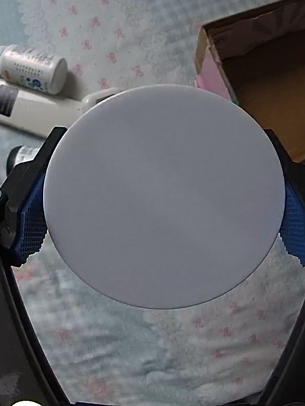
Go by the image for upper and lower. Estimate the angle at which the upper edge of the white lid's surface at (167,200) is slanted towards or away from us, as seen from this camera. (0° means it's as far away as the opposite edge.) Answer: towards us by 3 degrees
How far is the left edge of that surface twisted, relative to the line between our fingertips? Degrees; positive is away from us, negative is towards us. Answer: -2
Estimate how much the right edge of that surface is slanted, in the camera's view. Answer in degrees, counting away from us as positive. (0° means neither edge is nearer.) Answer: 4
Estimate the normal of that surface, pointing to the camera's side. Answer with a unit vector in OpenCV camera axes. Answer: x=0.02, y=0.07, z=-1.00
